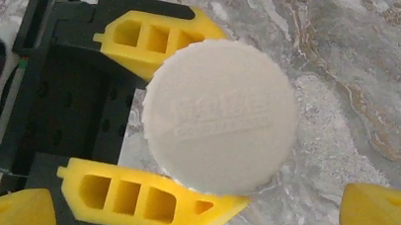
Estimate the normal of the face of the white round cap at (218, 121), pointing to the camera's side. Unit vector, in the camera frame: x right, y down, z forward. [0.03, -0.15, -0.99]
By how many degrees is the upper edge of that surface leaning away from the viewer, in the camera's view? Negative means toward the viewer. 8
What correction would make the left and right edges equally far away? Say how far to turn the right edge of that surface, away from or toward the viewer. Turn it 4° toward the viewer
